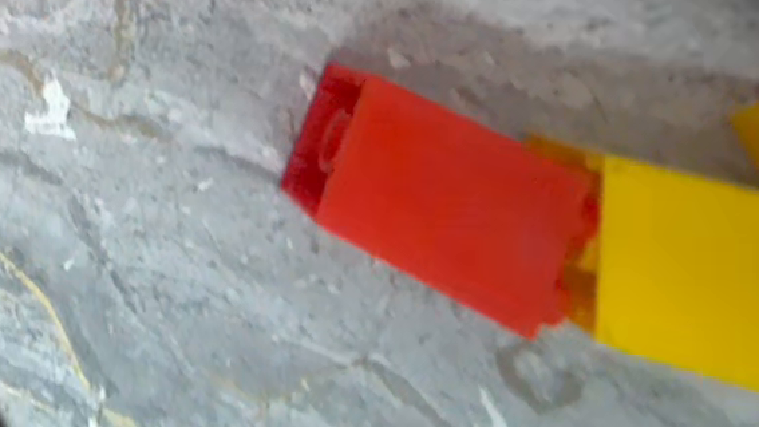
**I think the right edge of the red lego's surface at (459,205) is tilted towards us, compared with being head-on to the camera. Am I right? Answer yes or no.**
No.

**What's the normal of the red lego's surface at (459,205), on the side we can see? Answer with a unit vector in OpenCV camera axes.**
[0.25, 0.19, -0.95]

